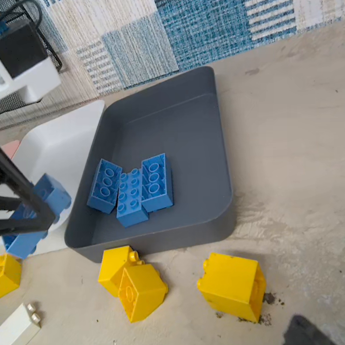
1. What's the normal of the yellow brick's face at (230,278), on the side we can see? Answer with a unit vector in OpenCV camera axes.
(-0.38, -0.67, -0.64)
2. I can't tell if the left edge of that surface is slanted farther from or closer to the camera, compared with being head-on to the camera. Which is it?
Farther
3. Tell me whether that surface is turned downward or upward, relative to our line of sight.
Up
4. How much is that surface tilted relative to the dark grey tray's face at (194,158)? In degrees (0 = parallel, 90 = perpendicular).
1°
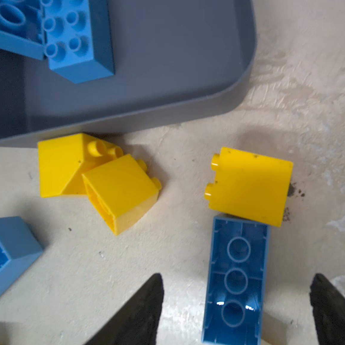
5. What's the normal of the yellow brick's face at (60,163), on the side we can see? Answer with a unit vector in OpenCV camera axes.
(-0.39, -0.07, -0.92)
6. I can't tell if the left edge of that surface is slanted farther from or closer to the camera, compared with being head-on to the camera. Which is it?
Farther
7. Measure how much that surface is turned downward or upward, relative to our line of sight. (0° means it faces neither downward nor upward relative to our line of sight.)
Up by 8°
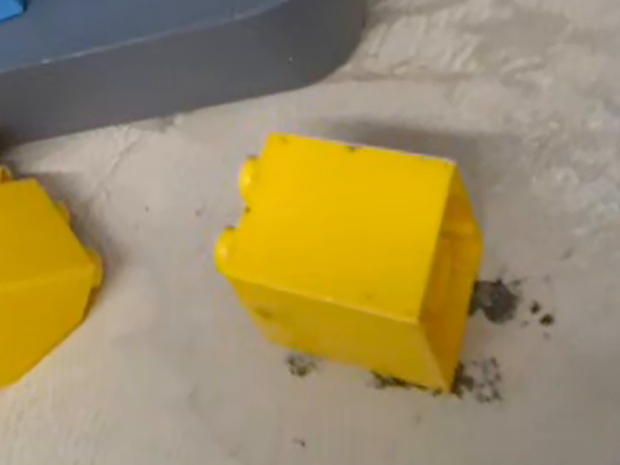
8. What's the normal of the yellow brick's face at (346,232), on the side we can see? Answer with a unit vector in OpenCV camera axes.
(-0.25, -0.42, -0.87)
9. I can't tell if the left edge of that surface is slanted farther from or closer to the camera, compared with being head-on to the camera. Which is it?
Farther
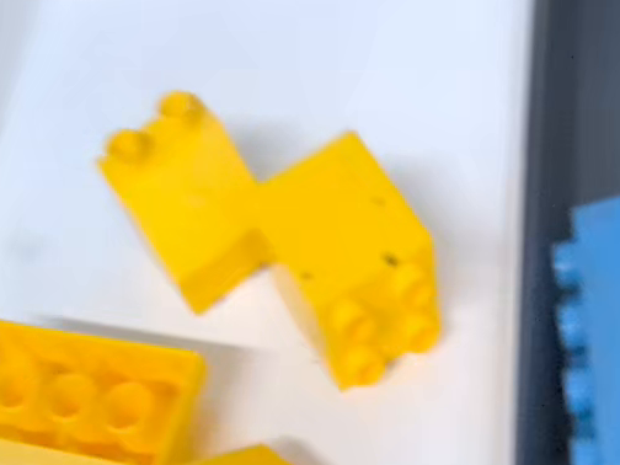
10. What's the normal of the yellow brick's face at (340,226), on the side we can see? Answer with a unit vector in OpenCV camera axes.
(-0.23, -0.65, -0.72)
